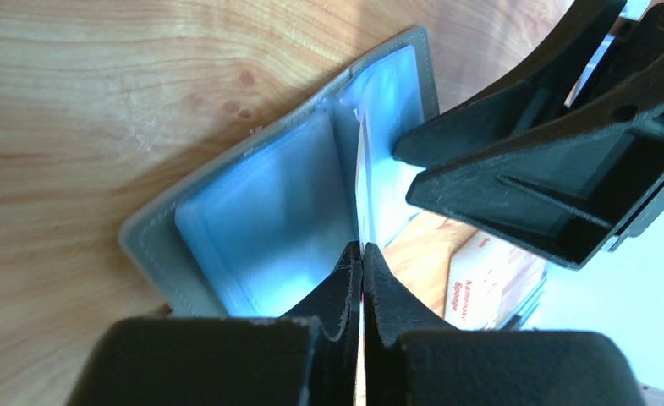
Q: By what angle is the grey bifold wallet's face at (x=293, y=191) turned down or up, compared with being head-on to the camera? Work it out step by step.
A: Normal (right, down, forward): (0.71, 0.22, -0.66)
Result: 15 degrees down.
